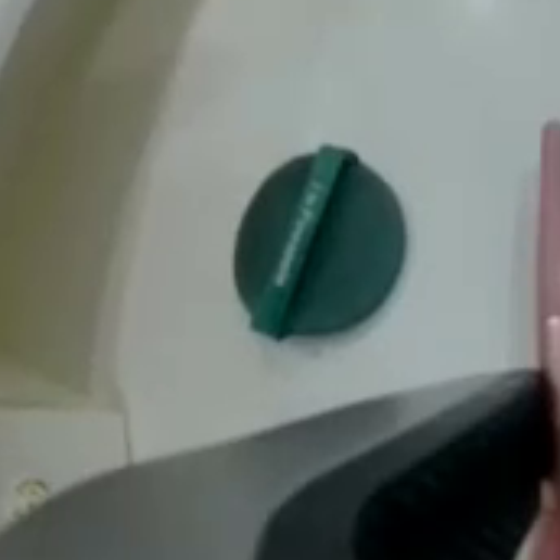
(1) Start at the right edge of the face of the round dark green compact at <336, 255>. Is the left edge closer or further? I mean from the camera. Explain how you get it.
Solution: Normal (right, down, forward): [-0.38, -0.09, -0.92]
Result: Further.
